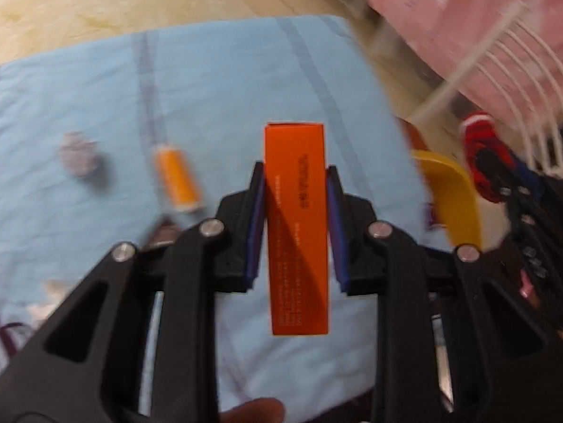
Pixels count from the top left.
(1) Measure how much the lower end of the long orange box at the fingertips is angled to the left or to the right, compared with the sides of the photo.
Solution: right by 2 degrees
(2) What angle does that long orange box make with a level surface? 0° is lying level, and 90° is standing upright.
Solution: 16 degrees
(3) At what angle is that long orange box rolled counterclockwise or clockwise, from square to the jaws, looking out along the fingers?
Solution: CCW by 2 degrees
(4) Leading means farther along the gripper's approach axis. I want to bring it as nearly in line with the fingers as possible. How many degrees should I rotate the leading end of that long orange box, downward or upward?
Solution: turn it down by 60 degrees
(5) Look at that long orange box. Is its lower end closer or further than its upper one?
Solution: further
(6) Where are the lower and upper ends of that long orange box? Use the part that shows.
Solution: <301, 336> and <294, 122>
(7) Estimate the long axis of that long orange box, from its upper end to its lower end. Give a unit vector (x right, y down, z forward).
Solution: (0.03, 0.99, 0.10)
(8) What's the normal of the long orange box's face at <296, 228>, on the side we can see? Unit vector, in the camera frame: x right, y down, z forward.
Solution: (-0.04, 0.10, -0.99)
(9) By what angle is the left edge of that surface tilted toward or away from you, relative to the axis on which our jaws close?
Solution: away by 1 degree
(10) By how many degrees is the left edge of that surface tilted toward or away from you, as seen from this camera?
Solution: 0 degrees
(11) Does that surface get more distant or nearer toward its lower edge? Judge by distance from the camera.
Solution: more distant
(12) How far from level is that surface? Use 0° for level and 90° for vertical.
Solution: 22 degrees
